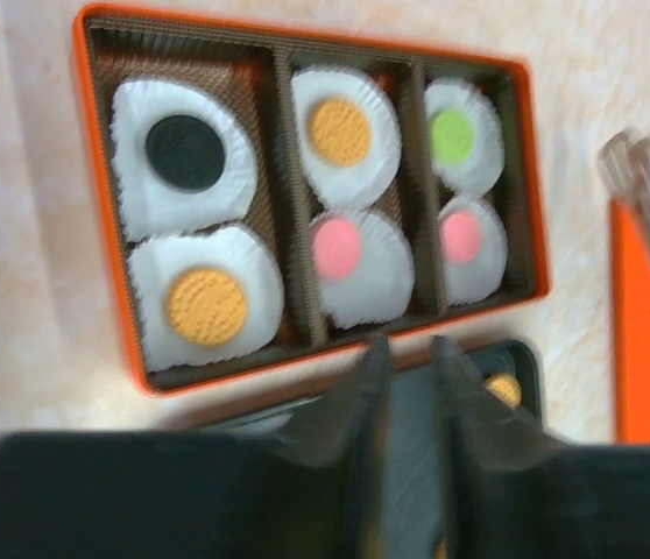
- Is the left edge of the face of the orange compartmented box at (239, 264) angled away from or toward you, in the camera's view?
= Toward.
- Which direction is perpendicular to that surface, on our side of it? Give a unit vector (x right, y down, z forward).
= [0.42, 0.00, -0.91]
